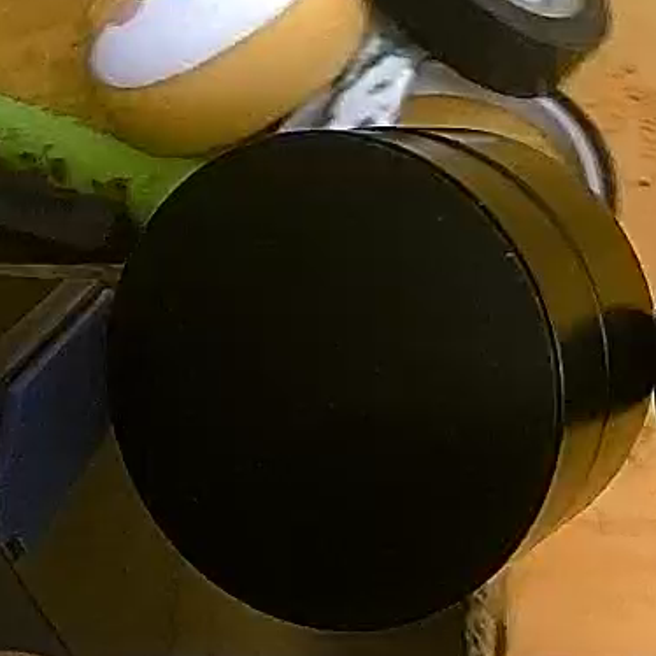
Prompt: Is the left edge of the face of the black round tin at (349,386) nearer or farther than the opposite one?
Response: Farther.

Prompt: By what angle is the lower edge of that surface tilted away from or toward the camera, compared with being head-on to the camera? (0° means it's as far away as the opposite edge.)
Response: Away by 9 deg.

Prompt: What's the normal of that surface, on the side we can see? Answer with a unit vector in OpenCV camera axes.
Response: (-0.35, 0.11, -0.93)

